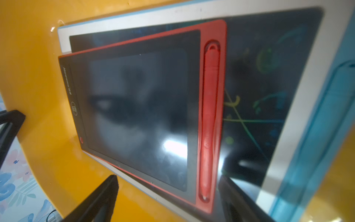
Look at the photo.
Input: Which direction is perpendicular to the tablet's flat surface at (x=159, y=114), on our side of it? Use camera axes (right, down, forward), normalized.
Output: [-0.42, 0.26, -0.87]
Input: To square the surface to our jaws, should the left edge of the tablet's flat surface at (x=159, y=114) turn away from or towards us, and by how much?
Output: Turn it towards us by 27°.
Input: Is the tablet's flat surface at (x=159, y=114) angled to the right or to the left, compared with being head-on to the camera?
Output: Left.
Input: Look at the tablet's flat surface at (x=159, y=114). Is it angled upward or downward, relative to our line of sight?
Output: Down.
